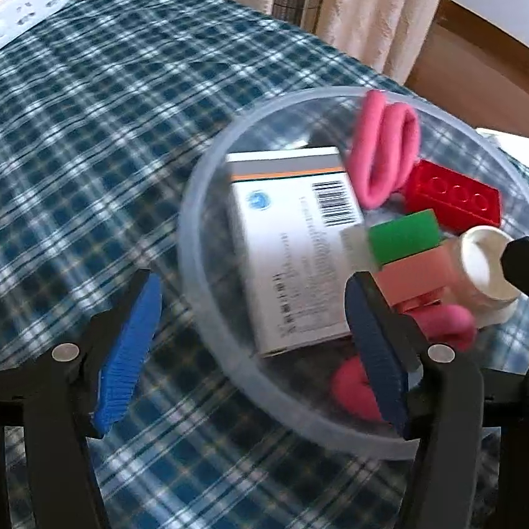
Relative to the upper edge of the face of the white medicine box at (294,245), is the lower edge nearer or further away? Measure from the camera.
Nearer

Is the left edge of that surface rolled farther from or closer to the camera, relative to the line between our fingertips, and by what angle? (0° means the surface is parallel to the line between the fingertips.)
Closer by 9 degrees

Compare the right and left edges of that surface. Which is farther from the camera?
Right

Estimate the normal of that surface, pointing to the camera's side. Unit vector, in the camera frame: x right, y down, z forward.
(0.20, -0.33, -0.92)

